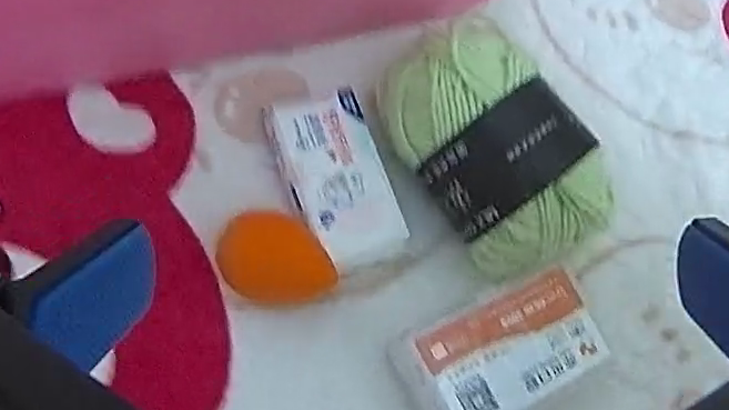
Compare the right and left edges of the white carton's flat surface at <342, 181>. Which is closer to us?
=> The left edge
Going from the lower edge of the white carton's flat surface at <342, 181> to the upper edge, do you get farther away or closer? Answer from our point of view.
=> Farther away
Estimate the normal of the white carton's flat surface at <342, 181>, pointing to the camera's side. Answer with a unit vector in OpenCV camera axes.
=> [0.24, -0.28, -0.93]
